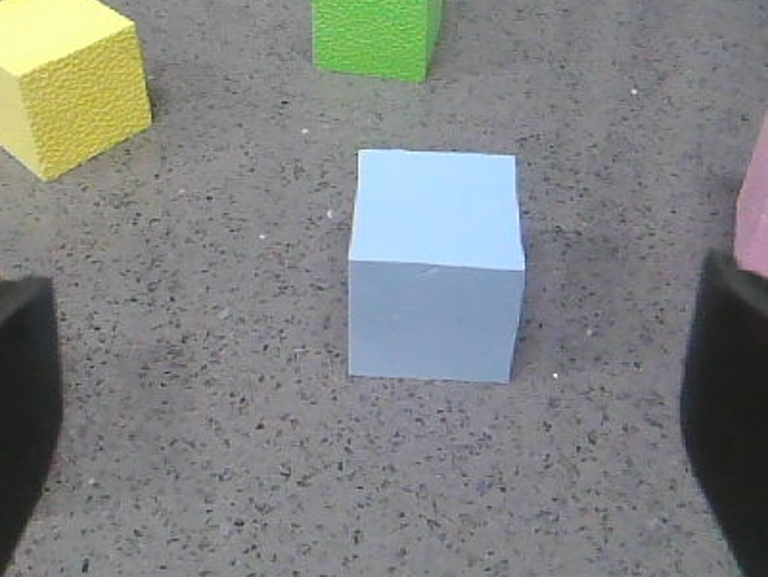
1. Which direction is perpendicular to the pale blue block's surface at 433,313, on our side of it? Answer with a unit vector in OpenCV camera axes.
[-0.06, 0.74, -0.67]
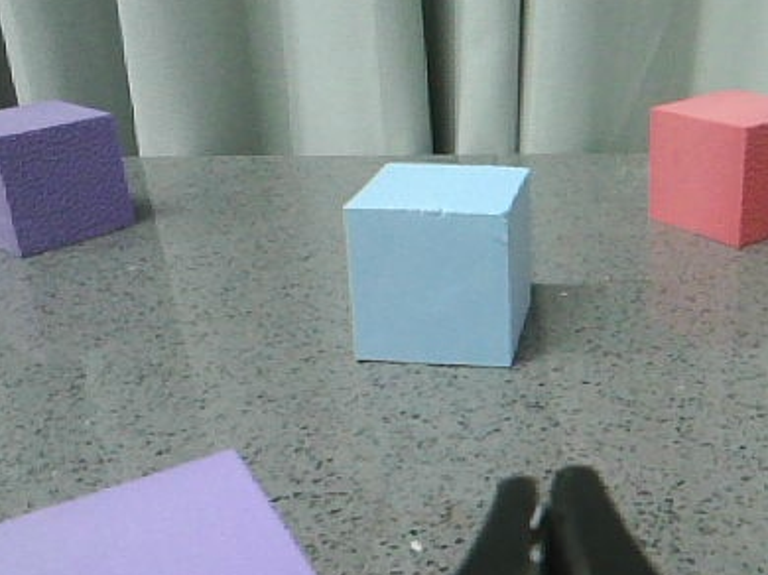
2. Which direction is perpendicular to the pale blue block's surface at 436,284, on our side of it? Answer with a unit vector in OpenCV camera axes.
[-0.26, 0.39, -0.88]
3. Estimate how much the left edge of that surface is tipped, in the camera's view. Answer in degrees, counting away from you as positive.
14
